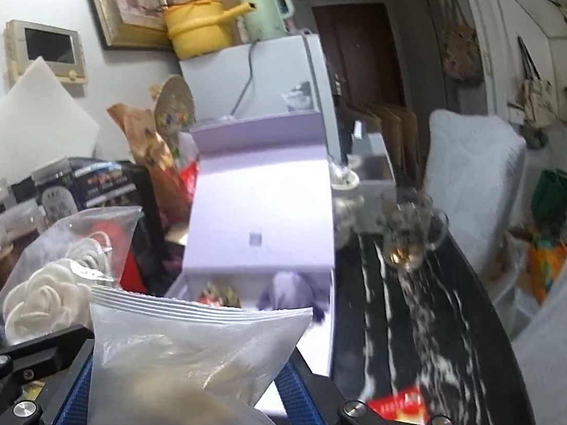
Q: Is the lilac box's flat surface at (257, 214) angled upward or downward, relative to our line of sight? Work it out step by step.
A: Normal (right, down, forward): (-0.18, -0.49, -0.85)
Result: up
